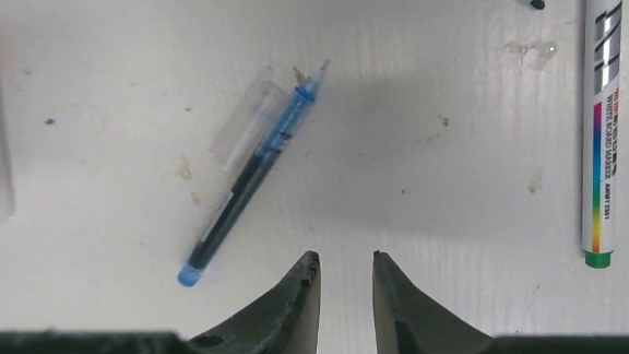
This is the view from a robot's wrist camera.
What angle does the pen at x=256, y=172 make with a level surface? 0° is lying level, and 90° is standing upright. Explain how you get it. Ends: upper x=328, y=61; lower x=183, y=285
Axis, lower to upper (right, down, forward): [0.54, -0.75, -0.37]
Up: [-0.26, 0.28, -0.92]
Result: 1°.
